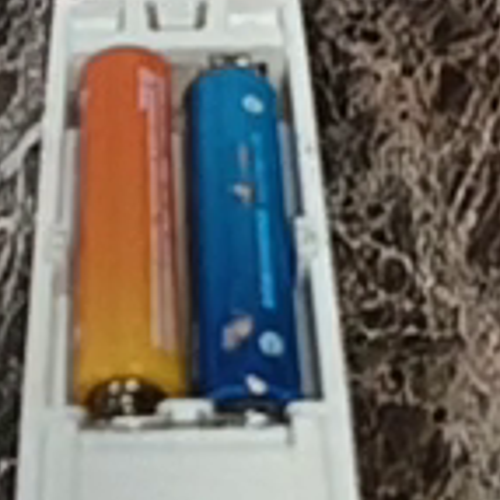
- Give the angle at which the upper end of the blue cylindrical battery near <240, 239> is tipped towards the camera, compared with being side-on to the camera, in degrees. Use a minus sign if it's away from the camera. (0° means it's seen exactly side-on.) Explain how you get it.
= Ends: upper <226, 67>; lower <253, 411>
Axis, lower to upper (right, down, forward): [-0.07, -0.78, 0.62]
Result: -40
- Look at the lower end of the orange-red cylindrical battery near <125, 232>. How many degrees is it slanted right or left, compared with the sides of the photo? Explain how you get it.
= Ends: lower <131, 414>; upper <121, 50>
Result: Right by 2 deg
